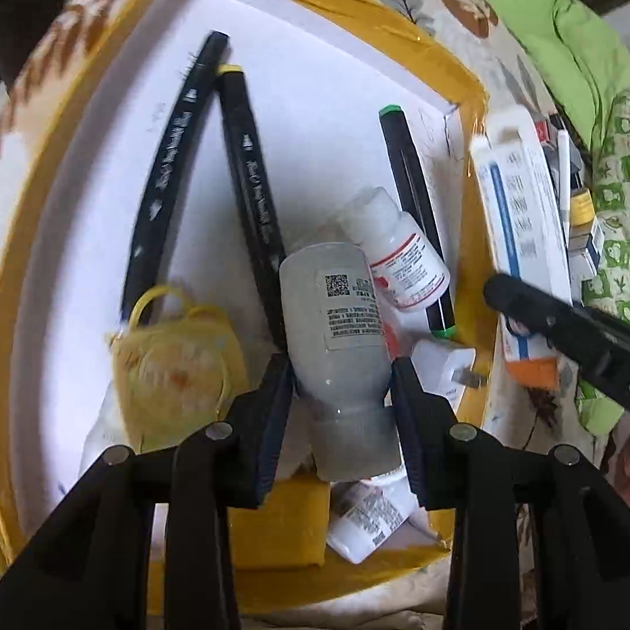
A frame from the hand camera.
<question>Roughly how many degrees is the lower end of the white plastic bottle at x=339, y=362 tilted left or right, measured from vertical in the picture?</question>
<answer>Right by 9 degrees.</answer>
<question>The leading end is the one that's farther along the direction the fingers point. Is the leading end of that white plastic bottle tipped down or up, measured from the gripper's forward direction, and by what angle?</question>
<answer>Up by 61 degrees.</answer>
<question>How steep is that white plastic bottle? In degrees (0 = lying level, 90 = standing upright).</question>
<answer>9 degrees.</answer>
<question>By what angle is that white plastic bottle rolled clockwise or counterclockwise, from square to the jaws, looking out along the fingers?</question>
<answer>Counterclockwise by 10 degrees.</answer>
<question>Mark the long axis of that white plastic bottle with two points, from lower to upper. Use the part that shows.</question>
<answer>x=358, y=480 and x=321, y=243</answer>
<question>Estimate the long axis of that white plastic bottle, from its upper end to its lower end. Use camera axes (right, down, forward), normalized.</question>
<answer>(0.14, 0.98, -0.12)</answer>
